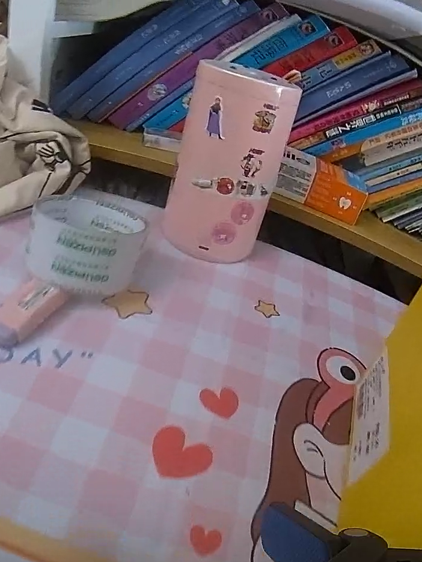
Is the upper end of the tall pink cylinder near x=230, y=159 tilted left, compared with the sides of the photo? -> nope
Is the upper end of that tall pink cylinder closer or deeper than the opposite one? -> closer
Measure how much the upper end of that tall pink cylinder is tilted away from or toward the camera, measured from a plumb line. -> 2 degrees away
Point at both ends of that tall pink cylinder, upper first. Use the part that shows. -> x=259, y=59 and x=200, y=259
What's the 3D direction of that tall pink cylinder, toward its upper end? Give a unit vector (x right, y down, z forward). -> [0.28, -0.80, -0.53]
